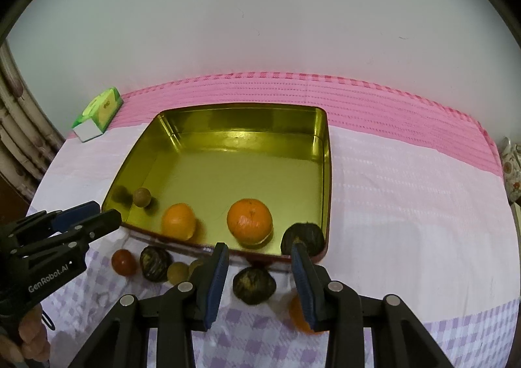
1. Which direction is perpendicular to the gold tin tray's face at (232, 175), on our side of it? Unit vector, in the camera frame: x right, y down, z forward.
(-0.12, -0.54, -0.84)
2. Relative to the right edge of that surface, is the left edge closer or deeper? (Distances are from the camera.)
deeper
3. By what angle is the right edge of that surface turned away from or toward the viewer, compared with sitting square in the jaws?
toward the viewer by 7 degrees
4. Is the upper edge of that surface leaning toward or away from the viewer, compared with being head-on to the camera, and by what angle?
away from the viewer by 36 degrees
